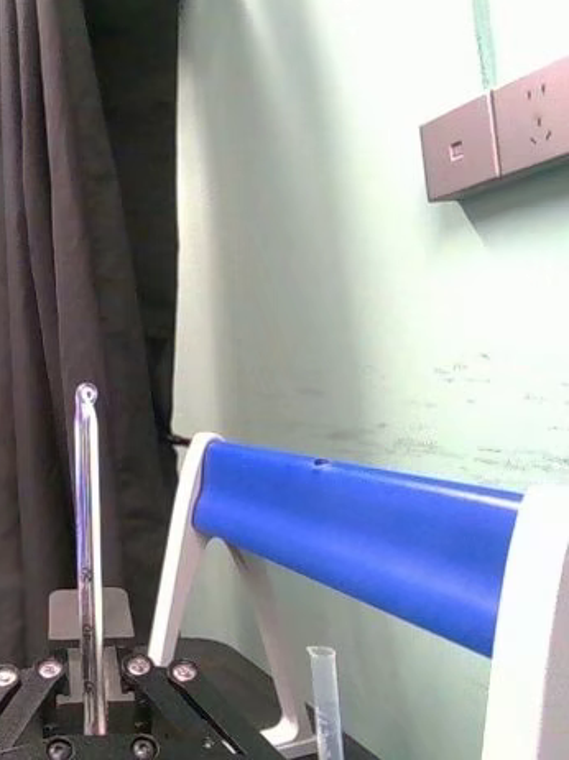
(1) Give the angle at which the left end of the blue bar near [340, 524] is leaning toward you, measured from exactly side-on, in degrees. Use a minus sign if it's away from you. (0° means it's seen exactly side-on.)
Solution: -51
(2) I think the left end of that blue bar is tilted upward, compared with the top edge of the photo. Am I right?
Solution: yes
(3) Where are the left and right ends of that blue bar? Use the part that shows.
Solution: [199, 473] and [512, 585]
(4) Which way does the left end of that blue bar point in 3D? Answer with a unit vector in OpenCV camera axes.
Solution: (-0.57, -0.03, 0.82)
